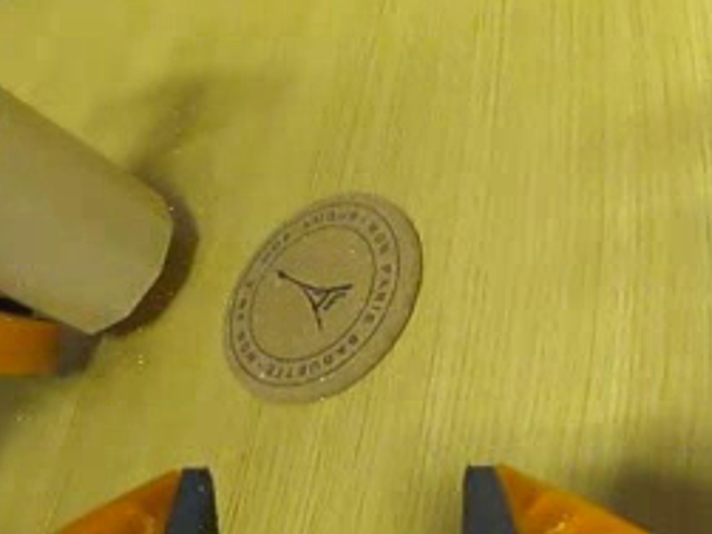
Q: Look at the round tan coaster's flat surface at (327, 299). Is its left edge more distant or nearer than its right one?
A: More distant.
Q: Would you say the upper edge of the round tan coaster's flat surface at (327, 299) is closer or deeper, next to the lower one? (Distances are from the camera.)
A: Deeper.
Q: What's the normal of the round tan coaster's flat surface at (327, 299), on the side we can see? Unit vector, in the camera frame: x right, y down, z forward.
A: (-0.62, -0.43, -0.66)
